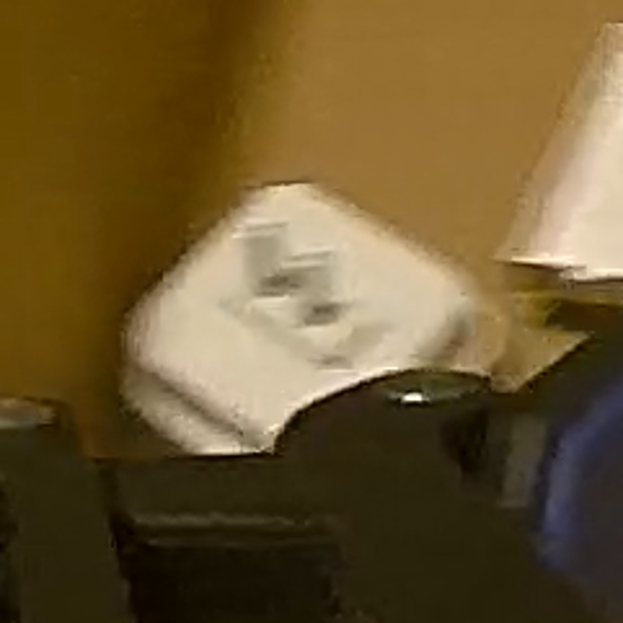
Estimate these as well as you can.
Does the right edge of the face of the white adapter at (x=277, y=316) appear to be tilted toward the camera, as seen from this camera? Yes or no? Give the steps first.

Normal (right, down, forward): [-0.16, -0.56, -0.81]
Result: yes

